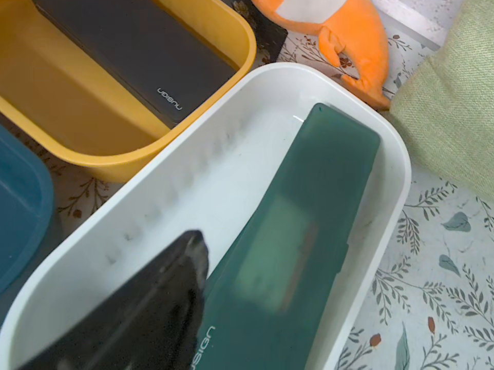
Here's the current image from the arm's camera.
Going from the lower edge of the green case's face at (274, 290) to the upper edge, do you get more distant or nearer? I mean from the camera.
more distant
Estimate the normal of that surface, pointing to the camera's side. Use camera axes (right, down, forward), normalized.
[0.04, -0.36, -0.93]
